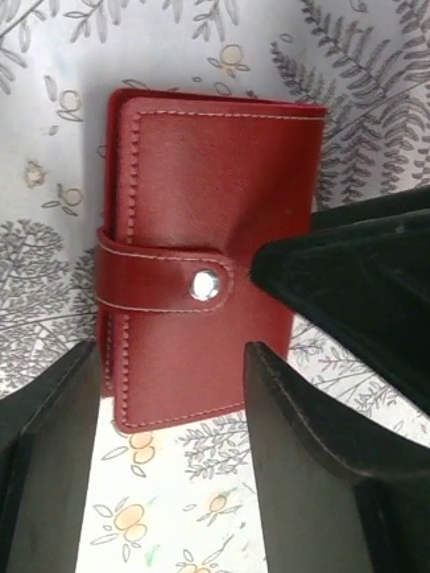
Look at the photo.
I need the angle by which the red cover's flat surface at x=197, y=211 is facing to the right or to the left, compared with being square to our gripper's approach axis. Right by 28 degrees.
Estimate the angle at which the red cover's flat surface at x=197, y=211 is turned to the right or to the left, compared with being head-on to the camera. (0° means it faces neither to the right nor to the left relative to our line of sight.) Right by 27 degrees.
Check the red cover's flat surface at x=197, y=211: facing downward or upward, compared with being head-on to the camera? Down.
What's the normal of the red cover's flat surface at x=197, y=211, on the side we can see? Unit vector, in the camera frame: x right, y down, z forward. [0.47, 0.35, -0.81]
